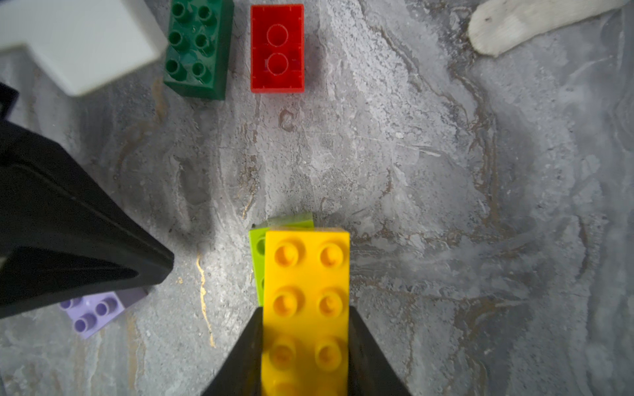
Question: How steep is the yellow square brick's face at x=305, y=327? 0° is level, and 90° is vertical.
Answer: 8 degrees

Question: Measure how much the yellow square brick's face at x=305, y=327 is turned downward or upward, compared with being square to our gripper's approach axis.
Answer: 34 degrees upward

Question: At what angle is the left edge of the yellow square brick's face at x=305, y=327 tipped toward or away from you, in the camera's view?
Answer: 0 degrees

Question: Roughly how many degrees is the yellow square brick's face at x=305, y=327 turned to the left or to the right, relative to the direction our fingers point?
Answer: 0 degrees

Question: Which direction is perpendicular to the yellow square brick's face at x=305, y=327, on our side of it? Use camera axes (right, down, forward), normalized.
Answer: x=0.04, y=-0.12, z=-0.99

